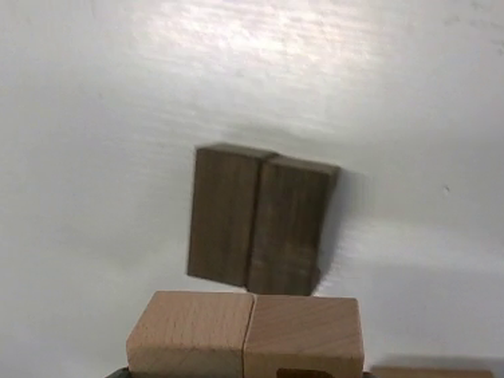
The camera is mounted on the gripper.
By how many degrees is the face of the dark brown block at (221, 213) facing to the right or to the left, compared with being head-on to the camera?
23° left.
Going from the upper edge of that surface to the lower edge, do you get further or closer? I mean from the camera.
Further.
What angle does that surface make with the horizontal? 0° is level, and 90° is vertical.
2°.
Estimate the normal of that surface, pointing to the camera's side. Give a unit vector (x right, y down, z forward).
x=-0.33, y=0.15, z=-0.93
